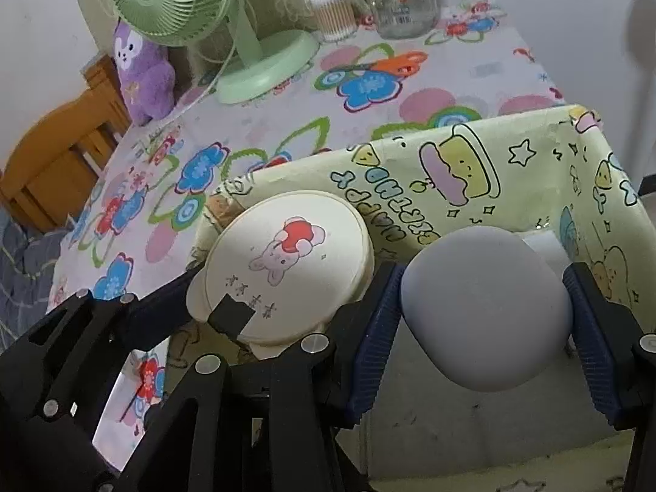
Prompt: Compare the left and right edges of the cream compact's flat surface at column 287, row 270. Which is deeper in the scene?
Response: left

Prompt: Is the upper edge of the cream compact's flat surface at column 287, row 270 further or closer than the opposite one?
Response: further

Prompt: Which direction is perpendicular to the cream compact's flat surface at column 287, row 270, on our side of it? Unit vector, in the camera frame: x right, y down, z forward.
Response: (-0.32, -0.61, -0.73)

